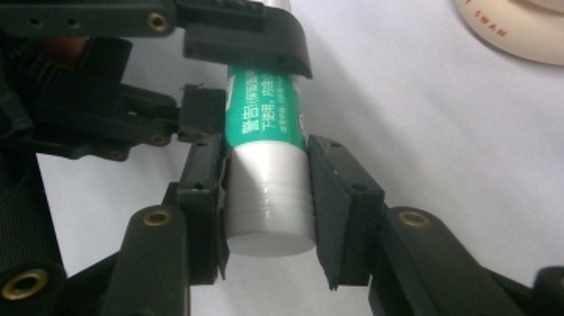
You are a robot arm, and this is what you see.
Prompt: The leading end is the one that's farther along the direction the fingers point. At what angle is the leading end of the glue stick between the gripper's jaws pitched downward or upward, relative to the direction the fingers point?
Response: 47 degrees up

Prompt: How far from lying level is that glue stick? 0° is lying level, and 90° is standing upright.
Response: 4 degrees

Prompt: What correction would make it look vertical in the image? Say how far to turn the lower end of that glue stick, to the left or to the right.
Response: turn it 4 degrees left

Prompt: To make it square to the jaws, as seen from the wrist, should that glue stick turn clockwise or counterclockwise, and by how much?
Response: turn it 1 degree CW

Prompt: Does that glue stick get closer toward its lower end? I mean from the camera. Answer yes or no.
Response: yes

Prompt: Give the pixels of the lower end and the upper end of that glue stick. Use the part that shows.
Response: (x=272, y=256) and (x=260, y=65)

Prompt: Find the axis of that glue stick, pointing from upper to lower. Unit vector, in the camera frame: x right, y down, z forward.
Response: x=0.08, y=0.92, z=-0.39

